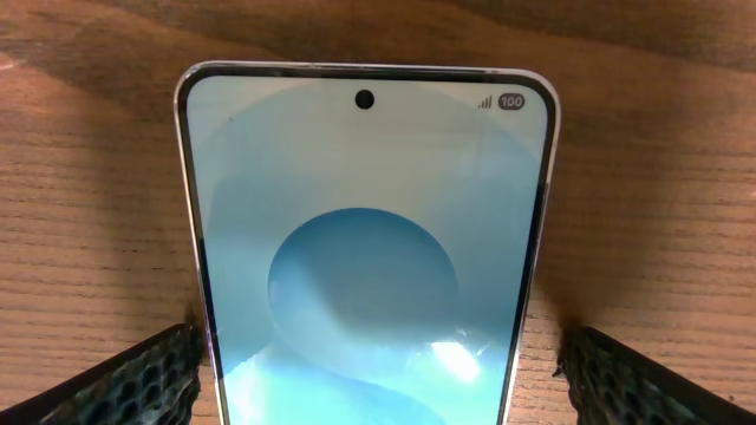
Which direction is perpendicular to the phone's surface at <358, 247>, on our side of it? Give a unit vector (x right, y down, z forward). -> [-0.01, 0.30, -0.96]
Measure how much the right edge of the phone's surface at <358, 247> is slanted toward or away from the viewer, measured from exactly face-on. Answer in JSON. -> {"direction": "toward", "degrees": 3}
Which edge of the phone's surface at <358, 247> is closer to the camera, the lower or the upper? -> the upper edge
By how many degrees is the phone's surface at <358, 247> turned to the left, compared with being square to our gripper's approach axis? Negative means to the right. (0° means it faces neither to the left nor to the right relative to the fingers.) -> 0
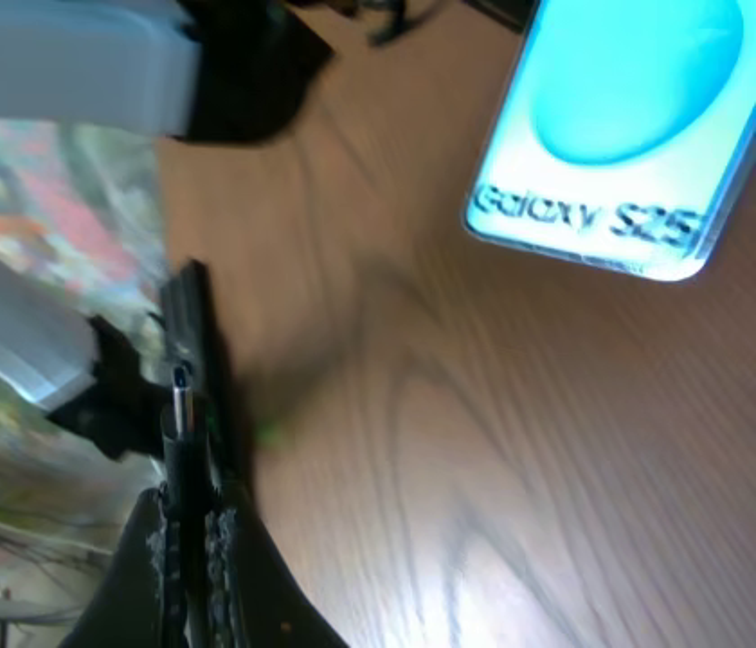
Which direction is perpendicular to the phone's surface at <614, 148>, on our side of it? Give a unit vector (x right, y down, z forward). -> [-0.68, -0.14, -0.72]
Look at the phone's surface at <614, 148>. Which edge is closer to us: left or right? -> the right edge
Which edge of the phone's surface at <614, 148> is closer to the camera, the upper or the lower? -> the lower edge
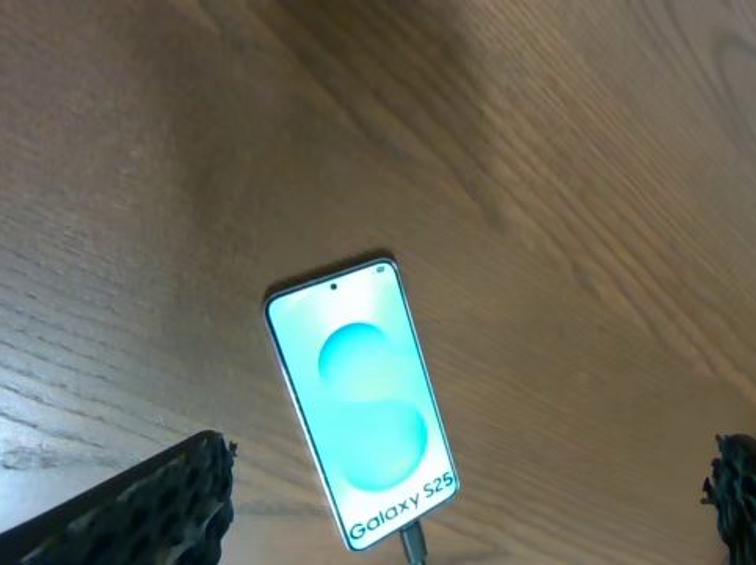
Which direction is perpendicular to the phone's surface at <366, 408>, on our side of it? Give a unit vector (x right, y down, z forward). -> [0.36, 0.06, -0.93]
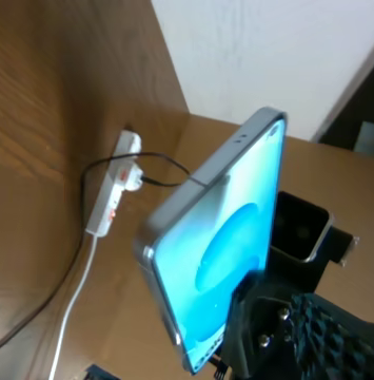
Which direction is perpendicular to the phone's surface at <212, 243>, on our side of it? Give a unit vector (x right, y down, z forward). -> [0.74, 0.46, -0.50]
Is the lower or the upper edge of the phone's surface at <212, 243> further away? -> the lower edge
